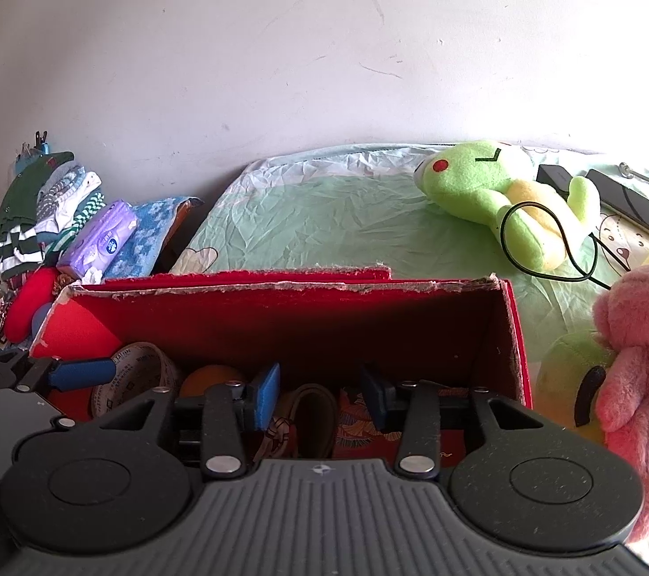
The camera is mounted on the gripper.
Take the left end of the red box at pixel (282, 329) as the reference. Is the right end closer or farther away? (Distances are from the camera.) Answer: closer
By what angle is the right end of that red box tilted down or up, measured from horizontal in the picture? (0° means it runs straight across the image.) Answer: 3 deg down
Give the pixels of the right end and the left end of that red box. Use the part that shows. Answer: (535, 332) and (33, 307)
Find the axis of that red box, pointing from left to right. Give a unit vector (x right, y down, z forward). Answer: (0.97, 0.01, -0.23)
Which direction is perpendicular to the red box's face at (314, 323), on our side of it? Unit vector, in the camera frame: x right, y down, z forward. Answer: (-0.17, 0.74, -0.65)
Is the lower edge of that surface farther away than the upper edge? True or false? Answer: true
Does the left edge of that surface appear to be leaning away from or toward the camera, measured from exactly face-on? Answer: away from the camera
